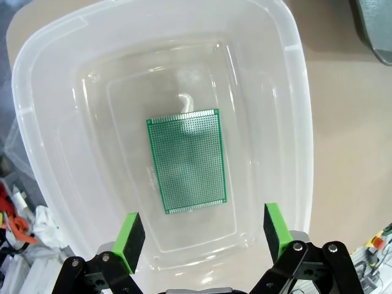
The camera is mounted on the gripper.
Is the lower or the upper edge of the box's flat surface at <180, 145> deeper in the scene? Lower
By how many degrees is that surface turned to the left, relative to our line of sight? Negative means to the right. -6
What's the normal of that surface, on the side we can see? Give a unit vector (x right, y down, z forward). x=0.16, y=0.28, z=-0.95
